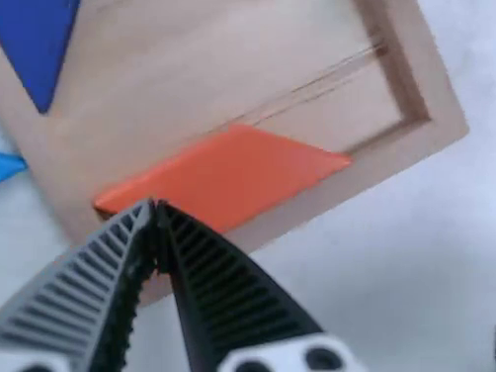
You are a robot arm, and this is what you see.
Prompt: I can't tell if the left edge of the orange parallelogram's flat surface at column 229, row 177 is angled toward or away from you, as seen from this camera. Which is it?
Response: Toward me.

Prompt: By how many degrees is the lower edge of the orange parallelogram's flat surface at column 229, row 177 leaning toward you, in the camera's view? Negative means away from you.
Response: -11

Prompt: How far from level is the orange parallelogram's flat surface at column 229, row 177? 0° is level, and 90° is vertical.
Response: 3°.

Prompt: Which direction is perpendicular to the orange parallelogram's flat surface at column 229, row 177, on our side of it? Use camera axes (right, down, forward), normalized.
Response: (0.19, 0.20, -0.96)

